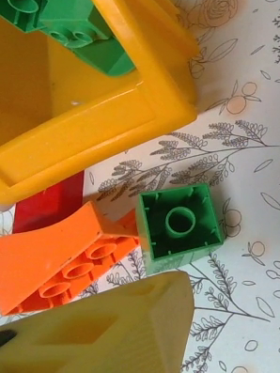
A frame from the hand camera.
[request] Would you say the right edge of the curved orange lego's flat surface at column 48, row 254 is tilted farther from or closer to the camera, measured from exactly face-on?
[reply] Closer
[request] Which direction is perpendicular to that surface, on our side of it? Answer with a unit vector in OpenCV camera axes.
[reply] x=-0.65, y=-0.18, z=-0.74
